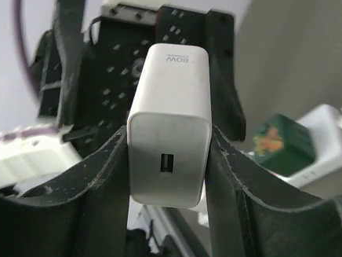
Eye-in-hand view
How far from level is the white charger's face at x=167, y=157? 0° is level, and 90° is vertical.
84°.
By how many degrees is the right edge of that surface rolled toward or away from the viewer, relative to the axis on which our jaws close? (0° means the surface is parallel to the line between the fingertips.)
3° toward.
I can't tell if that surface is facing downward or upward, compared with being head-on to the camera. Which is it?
Down.
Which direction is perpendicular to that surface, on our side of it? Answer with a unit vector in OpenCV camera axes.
(-0.06, 0.60, -0.79)
